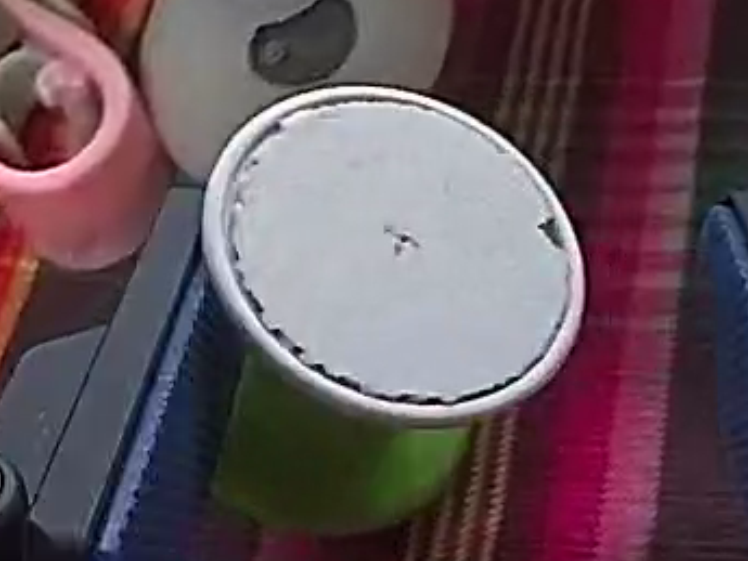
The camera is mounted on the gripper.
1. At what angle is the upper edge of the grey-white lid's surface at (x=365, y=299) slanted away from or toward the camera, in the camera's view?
25° away from the camera
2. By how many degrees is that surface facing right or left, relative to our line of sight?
6° right
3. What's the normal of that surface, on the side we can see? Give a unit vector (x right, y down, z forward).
[0.10, -0.44, -0.89]
